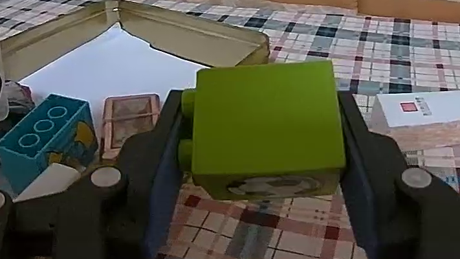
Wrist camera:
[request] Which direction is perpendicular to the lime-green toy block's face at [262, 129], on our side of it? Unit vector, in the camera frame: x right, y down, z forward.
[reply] x=-0.10, y=-0.37, z=-0.92
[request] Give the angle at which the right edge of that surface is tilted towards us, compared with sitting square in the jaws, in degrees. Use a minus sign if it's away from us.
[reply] 2
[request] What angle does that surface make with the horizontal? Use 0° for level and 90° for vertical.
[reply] 30°
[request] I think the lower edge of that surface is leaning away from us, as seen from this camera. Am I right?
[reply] no
